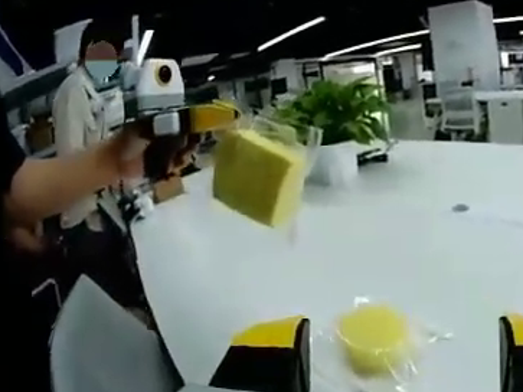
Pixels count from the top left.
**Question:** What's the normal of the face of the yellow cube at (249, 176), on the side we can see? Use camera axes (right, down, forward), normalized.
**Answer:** (-0.54, 0.09, -0.83)

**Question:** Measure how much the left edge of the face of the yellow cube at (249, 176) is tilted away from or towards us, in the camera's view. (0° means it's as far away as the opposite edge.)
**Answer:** 35° away.

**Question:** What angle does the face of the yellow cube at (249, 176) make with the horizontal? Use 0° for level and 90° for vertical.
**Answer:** 73°.

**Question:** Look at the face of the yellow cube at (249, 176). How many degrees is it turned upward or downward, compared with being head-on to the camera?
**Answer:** 2° down.

